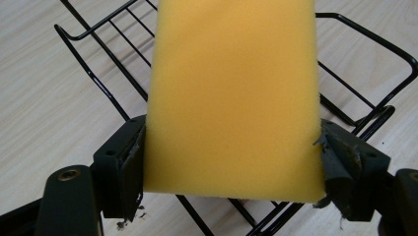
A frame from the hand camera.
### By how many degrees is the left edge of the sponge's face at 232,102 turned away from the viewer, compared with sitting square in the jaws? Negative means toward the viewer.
2

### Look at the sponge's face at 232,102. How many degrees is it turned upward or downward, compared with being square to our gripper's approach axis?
23 degrees up

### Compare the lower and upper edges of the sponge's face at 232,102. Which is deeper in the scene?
upper

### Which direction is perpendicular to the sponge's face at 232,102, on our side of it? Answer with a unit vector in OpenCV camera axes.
(-0.03, -0.08, -1.00)

